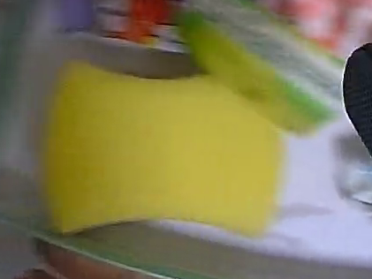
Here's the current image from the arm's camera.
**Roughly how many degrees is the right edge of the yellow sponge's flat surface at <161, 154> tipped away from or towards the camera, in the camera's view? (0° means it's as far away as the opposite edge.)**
4° towards.

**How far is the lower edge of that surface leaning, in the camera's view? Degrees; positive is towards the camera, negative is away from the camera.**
2

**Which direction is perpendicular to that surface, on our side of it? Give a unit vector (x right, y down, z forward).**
(-0.03, -0.07, -1.00)

